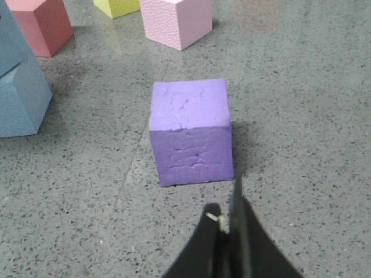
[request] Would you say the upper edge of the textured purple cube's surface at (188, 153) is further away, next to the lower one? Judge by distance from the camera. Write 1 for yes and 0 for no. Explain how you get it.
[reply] Normal (right, down, forward): (0.01, 0.66, -0.76)
Result: 0
